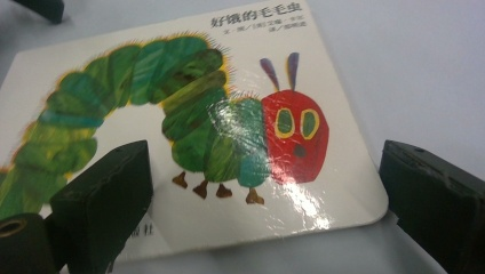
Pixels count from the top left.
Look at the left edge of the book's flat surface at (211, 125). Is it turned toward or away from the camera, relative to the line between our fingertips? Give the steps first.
Normal (right, down, forward): (-0.14, -0.46, -0.88)
Line between the fingertips: (1.00, 0.01, 0.01)
Result: away
